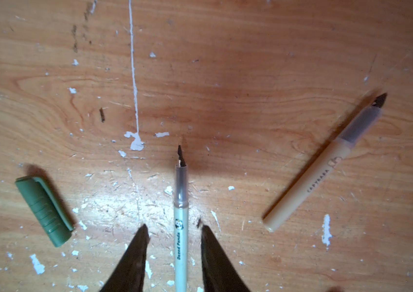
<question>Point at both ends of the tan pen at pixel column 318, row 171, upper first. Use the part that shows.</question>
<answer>column 389, row 94 and column 266, row 228</answer>
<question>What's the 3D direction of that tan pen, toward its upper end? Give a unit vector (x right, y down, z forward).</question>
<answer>[0.62, -0.78, -0.06]</answer>
